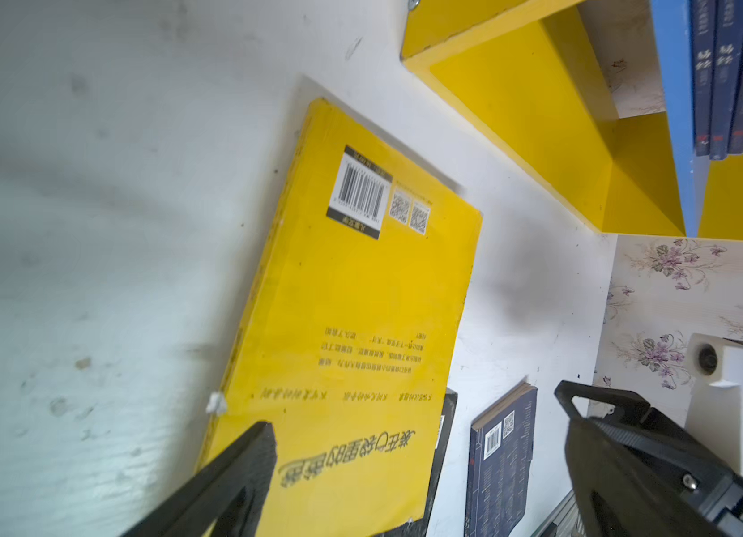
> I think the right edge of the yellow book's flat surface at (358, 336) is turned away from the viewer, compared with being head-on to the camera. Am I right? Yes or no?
yes
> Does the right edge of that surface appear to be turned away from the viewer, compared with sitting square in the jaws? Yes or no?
yes
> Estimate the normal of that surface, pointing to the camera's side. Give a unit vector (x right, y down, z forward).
[0.55, 0.04, -0.84]
